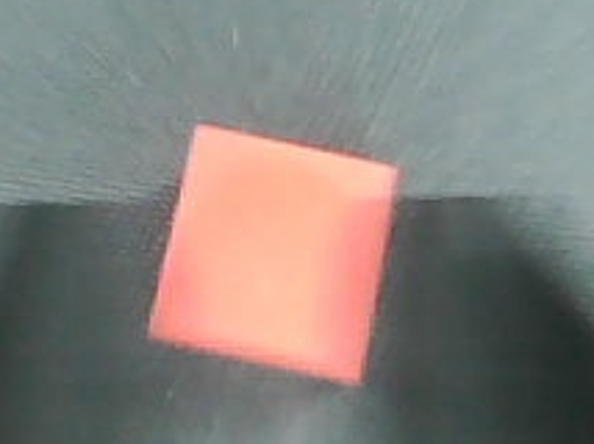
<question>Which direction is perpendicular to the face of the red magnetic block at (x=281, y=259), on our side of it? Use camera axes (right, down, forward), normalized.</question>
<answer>x=0.05, y=-0.17, z=-0.98</answer>
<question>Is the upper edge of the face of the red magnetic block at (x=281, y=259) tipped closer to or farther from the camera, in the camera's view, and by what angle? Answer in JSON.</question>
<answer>{"direction": "farther", "degrees": 8}</answer>
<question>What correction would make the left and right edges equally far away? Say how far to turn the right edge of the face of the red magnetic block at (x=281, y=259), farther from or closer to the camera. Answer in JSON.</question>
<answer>{"turn": "closer", "degrees": 2}</answer>
